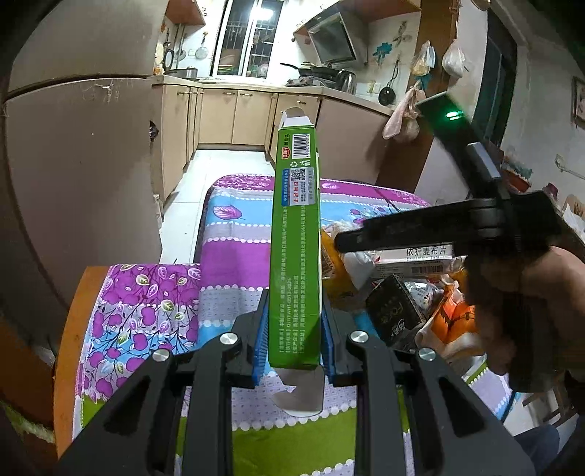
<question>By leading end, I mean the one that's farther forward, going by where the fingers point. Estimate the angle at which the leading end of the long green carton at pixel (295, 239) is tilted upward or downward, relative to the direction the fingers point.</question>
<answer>up by 53°</answer>
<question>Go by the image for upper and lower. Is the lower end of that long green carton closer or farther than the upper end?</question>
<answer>closer</answer>
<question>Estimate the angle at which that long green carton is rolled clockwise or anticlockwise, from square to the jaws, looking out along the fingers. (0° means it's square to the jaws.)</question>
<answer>clockwise by 1°</answer>
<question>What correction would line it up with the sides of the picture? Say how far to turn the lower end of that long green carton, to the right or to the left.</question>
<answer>turn it right by 1°</answer>
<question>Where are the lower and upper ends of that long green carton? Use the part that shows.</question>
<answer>(293, 371) and (296, 107)</answer>
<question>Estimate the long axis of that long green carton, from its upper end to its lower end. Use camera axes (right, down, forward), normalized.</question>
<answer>(-0.01, 0.92, -0.39)</answer>
